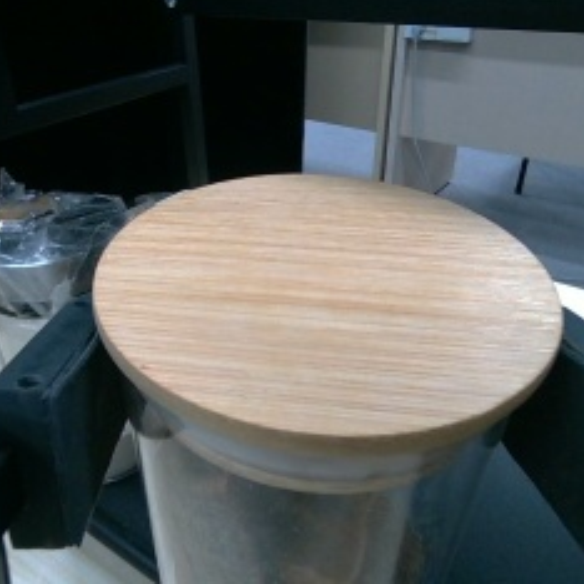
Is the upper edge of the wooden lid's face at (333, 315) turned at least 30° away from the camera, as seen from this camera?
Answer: Yes.
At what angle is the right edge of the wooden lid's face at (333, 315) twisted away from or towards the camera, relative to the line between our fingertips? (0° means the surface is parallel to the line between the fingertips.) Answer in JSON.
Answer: {"direction": "none", "degrees": 0}
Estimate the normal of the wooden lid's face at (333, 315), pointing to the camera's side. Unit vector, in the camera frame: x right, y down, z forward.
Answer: (0.05, -0.82, -0.57)
